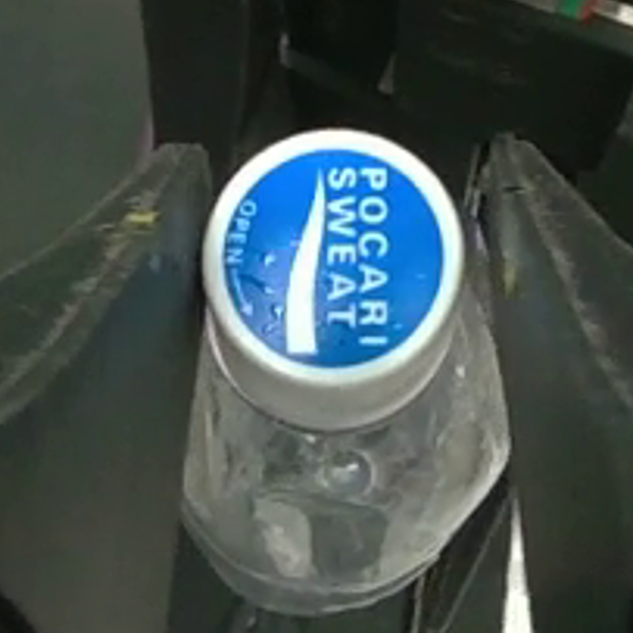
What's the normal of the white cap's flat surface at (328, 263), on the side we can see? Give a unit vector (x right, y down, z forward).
[-0.03, -0.20, -0.98]

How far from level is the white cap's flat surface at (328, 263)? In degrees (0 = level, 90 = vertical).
28°

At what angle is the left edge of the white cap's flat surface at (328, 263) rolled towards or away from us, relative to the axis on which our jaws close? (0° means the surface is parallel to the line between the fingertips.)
towards by 2°

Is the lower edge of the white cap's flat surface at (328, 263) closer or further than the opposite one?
closer

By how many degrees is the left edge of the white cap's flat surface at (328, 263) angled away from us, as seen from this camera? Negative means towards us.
1

